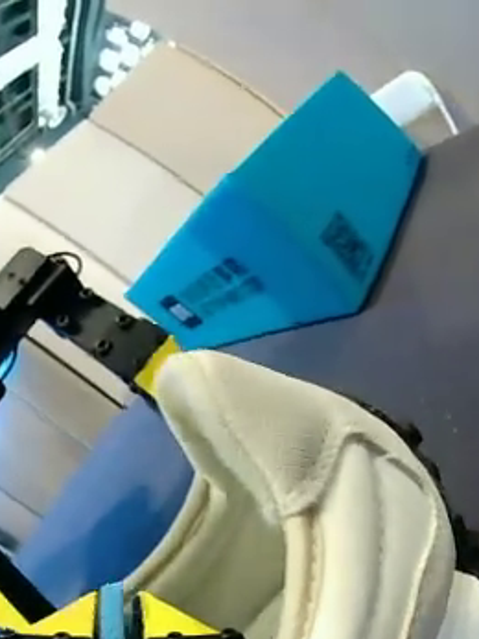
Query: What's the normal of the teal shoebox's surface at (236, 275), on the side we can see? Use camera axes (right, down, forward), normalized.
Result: x=-0.52, y=0.72, z=-0.46
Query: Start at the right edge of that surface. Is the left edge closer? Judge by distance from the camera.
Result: No
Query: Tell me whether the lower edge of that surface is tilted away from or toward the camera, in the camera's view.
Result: Away
